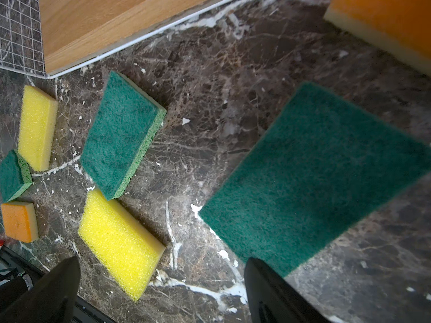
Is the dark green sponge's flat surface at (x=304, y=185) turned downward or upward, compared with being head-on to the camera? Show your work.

Normal (right, down, forward): x=-0.28, y=0.12, z=-0.95
Result: Downward.

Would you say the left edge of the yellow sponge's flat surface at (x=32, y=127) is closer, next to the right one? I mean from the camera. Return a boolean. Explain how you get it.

Normal (right, down, forward): x=-0.23, y=0.12, z=-0.97
Result: False

